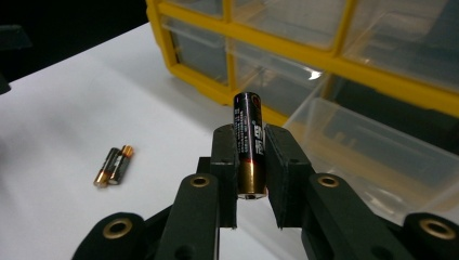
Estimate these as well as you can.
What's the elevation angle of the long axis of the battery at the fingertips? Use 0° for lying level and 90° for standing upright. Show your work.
Ends: upper (246, 92); lower (252, 198)
Axis, lower to upper (right, down, forward): [-0.02, -0.89, 0.45]
Up: [-0.08, -0.67, -0.74]
Result: 15°

